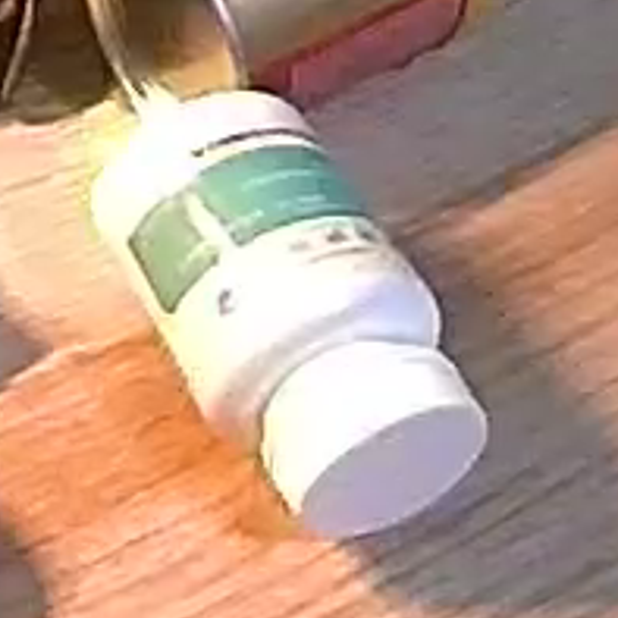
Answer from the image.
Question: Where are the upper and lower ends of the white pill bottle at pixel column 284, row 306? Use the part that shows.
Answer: column 153, row 94 and column 418, row 513

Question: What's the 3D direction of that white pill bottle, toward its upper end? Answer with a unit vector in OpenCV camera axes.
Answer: x=-0.47, y=-0.77, z=0.42

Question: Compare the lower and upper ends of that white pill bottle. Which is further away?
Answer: upper

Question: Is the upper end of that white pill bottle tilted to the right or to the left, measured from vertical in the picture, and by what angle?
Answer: 32° left

